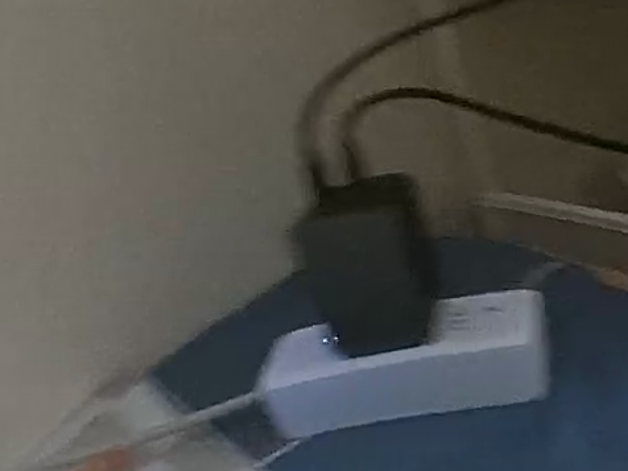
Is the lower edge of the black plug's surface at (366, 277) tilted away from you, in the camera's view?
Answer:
yes
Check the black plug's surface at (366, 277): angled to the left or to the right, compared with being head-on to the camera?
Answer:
to the left
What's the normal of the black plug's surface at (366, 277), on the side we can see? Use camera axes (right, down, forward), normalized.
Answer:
[-0.22, 0.44, -0.87]
